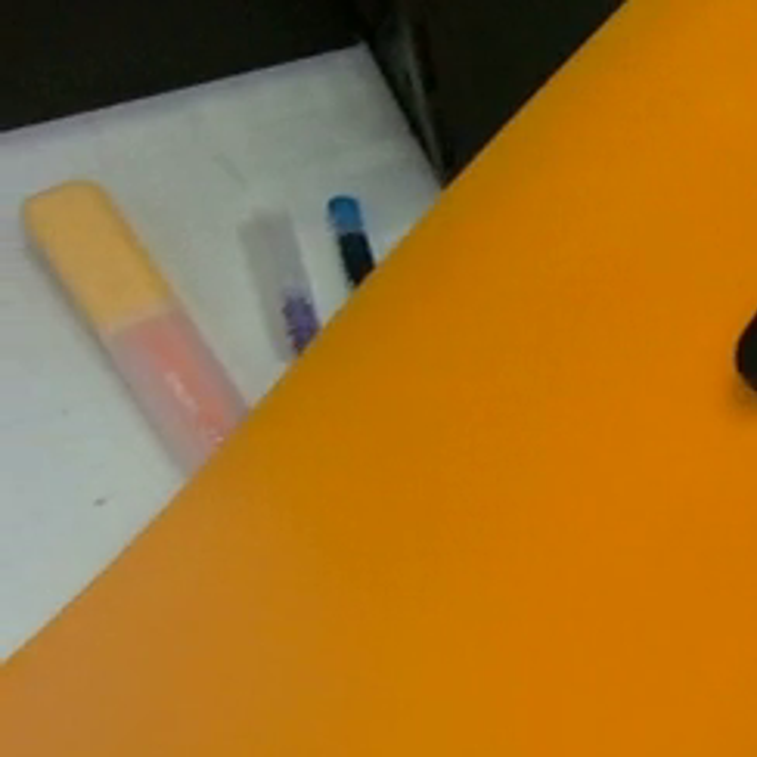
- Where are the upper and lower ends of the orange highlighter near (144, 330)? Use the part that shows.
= (47, 188) and (228, 456)
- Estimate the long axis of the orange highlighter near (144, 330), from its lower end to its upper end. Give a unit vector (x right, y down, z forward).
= x=-0.47, y=-0.81, z=0.35
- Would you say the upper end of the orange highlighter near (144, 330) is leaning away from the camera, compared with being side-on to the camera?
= yep
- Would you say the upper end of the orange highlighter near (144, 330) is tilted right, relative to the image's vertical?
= nope
